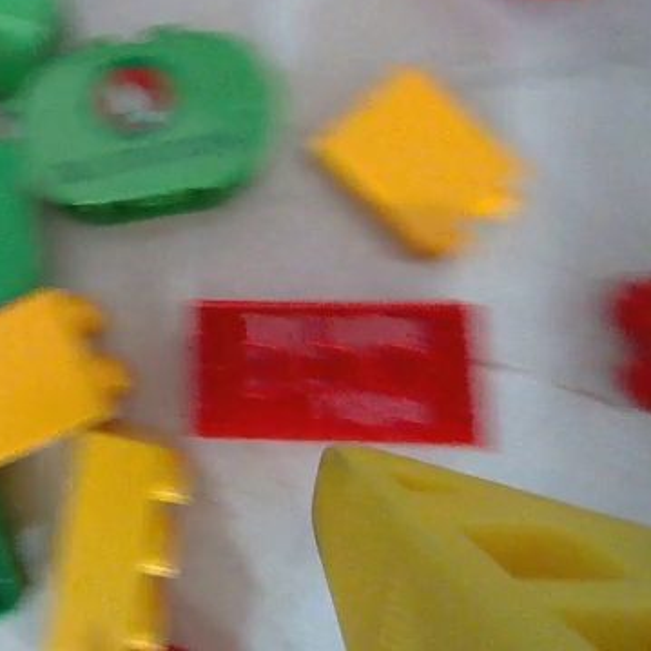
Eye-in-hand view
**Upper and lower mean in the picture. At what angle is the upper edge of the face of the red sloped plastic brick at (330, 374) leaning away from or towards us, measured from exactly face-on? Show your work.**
Normal (right, down, forward): x=0.17, y=-0.06, z=-0.98
Result: 0°

